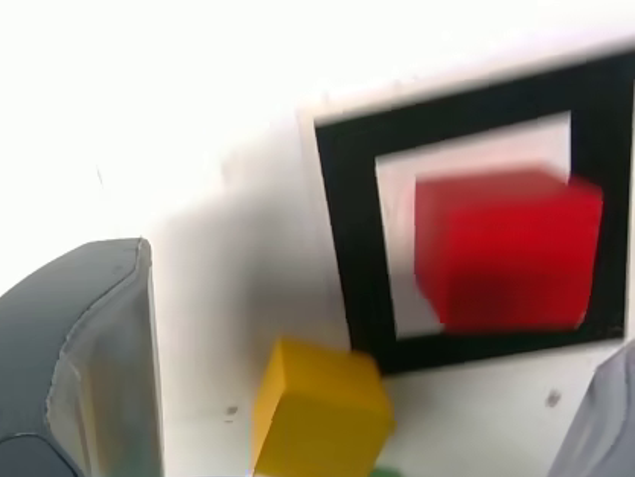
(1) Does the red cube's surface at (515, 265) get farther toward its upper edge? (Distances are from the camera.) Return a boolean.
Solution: False
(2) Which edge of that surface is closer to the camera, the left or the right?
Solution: The left edge
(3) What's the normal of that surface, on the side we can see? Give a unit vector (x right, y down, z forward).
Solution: (0.10, 0.32, -0.94)
